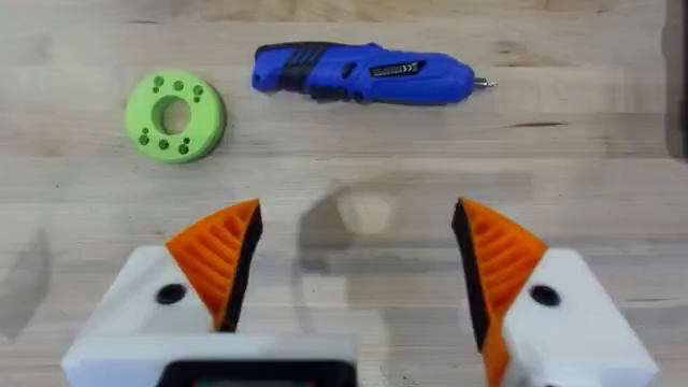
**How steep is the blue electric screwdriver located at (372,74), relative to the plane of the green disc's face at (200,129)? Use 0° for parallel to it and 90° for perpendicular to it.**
1 deg

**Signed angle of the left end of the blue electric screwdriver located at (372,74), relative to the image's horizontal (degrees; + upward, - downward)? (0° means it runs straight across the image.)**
7

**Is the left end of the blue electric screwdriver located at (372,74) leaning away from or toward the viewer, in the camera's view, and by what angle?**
0 deg

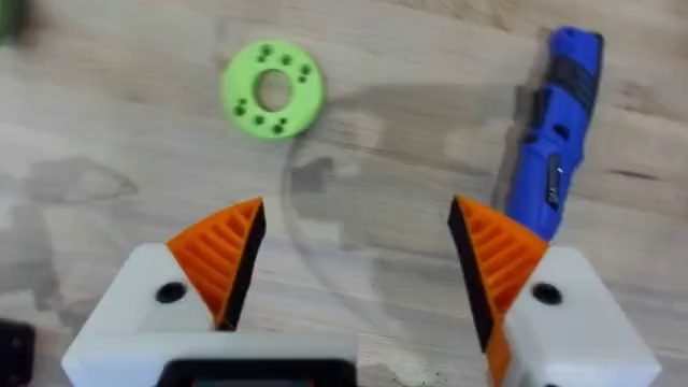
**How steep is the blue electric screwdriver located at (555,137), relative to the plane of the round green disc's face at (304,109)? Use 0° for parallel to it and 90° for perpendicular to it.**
3 deg

